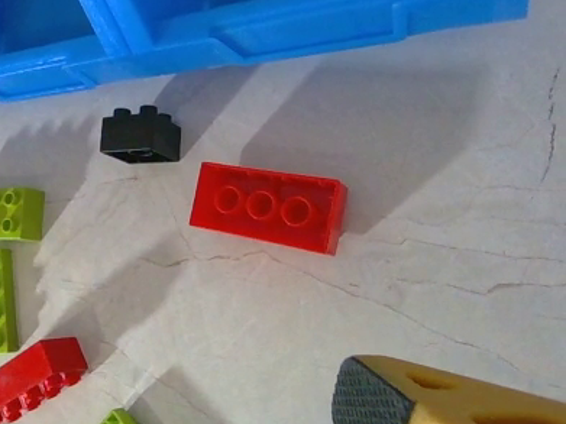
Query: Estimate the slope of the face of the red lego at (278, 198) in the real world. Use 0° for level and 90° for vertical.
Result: 3 degrees.
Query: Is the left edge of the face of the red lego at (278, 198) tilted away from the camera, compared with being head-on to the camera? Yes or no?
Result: Yes.
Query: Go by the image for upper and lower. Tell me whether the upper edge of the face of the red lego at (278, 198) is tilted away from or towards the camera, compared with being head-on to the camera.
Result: Away.
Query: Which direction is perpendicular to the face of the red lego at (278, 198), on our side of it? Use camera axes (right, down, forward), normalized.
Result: (-0.26, -0.17, -0.95)
